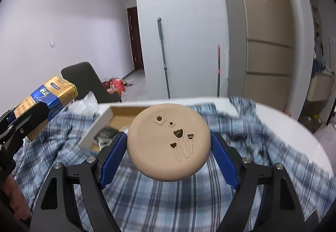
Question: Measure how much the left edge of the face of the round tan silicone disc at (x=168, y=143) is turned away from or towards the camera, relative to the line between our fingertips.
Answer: Away by 1 deg

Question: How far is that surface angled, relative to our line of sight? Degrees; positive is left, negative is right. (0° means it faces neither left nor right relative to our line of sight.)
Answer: 0

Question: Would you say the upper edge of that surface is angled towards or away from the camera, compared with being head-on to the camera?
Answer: Away

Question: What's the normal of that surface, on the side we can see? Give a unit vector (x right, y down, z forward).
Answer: (-0.01, -0.57, -0.82)

